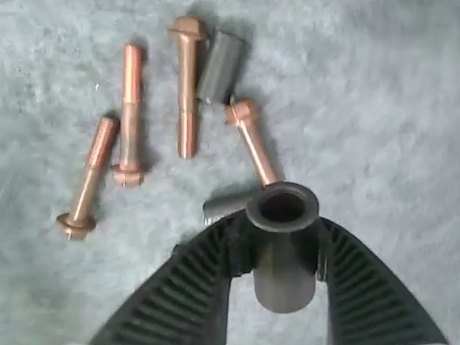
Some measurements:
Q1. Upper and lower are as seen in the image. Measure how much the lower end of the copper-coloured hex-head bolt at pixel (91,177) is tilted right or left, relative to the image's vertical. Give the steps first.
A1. Ends: lower (71,239); upper (111,117)
Result: Left by 18 degrees

